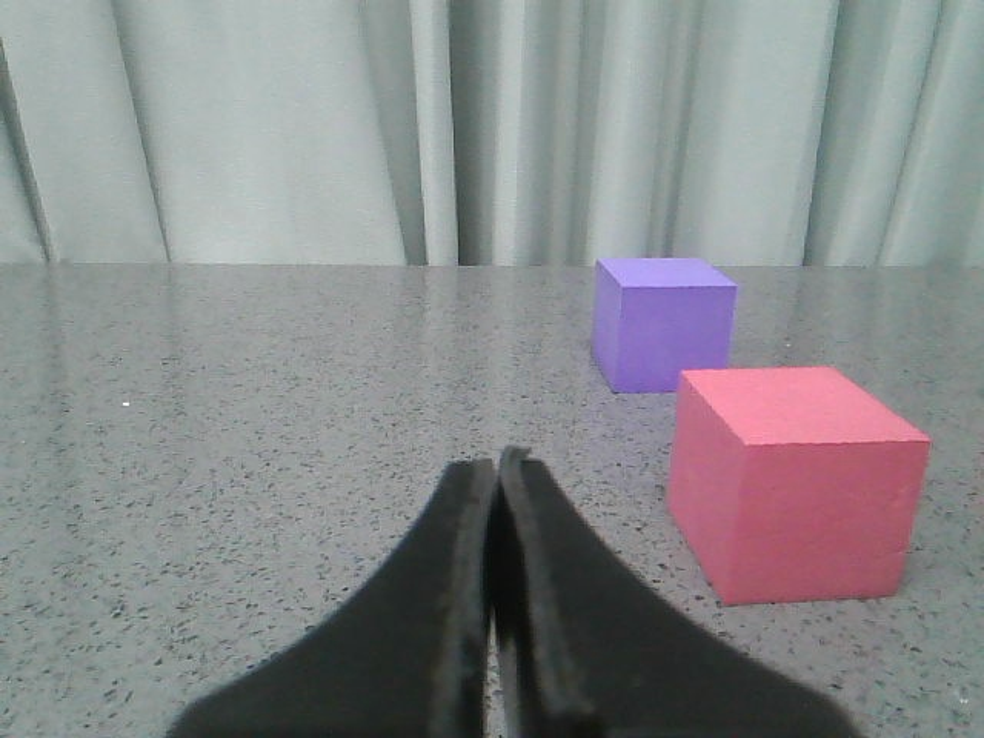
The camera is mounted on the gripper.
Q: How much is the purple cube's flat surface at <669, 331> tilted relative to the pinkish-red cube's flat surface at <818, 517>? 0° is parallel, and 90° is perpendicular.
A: 1°
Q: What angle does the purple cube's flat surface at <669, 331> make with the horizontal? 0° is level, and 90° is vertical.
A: 90°
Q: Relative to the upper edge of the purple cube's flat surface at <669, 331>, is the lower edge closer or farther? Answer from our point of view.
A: farther
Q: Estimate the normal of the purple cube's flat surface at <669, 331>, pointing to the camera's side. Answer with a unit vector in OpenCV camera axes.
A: x=0.06, y=0.39, z=-0.92
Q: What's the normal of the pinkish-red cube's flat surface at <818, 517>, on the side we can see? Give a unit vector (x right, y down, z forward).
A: x=0.07, y=0.38, z=-0.92
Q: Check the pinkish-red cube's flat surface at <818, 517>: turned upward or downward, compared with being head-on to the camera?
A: down
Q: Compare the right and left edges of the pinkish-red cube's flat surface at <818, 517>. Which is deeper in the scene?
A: right
